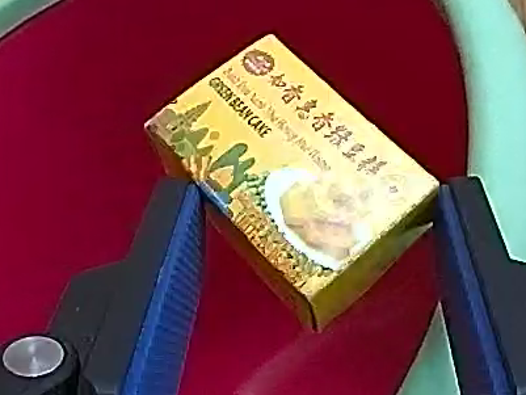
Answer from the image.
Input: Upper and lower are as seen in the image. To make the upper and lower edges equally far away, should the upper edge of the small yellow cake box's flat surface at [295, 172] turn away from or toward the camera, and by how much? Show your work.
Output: Normal (right, down, forward): [-0.16, -0.47, -0.87]
Result: turn it 30 deg toward the camera
